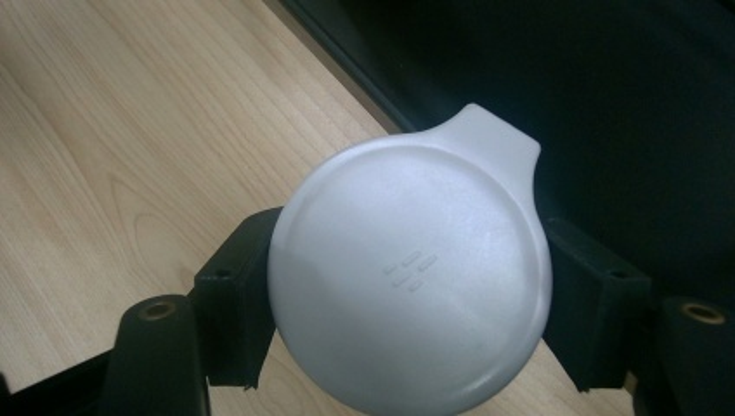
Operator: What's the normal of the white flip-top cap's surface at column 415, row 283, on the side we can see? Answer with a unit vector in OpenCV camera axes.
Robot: [-0.03, -0.24, -0.97]
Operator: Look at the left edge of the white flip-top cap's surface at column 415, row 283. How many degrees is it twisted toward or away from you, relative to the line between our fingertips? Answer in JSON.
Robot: {"direction": "away", "degrees": 2}
